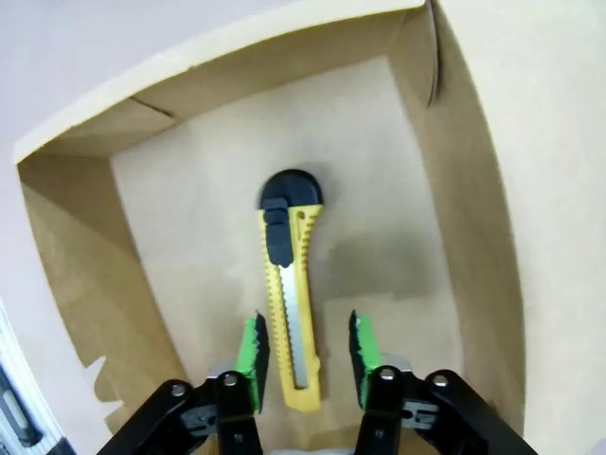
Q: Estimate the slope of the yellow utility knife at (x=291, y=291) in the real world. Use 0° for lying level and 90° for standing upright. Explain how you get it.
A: Ends: upper (x=282, y=170); lower (x=301, y=411)
Axis, lower to upper (right, down, forward): [-0.06, -0.99, -0.16]
Up: [-0.09, 0.10, -0.99]
Result: 4 deg
